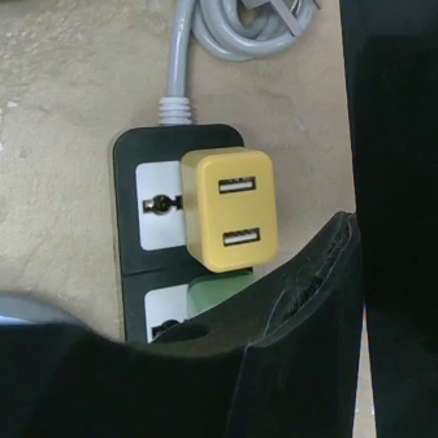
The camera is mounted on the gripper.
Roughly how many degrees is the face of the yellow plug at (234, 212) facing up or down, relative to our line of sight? 6° down.
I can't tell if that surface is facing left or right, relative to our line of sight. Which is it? Right.
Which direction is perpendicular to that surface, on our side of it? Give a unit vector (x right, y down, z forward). [0.22, 0.11, -0.97]
